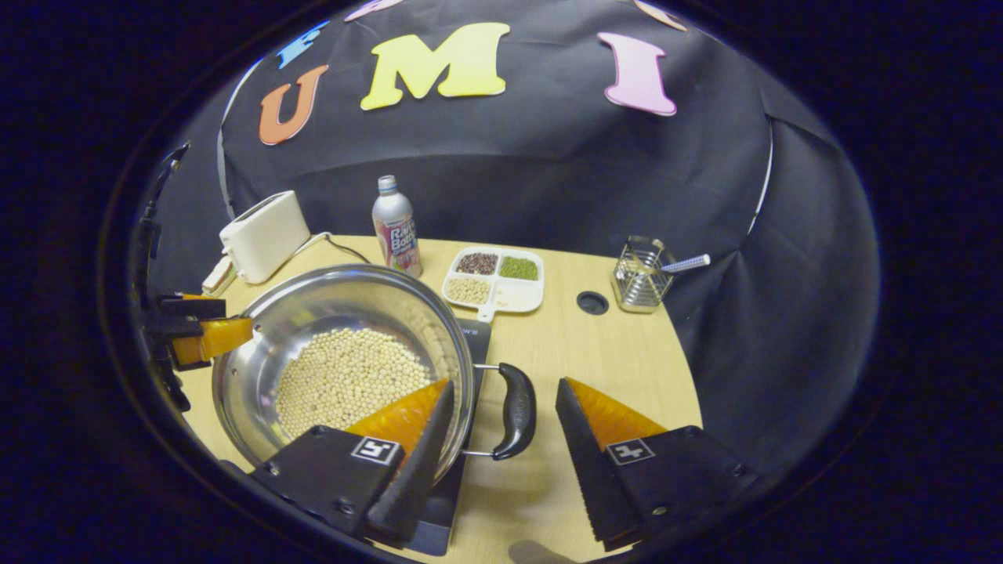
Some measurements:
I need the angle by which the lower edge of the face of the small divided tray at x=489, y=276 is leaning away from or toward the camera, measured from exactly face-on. Toward the camera by 50 degrees
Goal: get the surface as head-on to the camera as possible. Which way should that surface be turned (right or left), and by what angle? Turn it right by 2 degrees
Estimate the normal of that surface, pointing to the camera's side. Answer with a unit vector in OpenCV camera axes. x=0.01, y=-0.76, z=-0.66
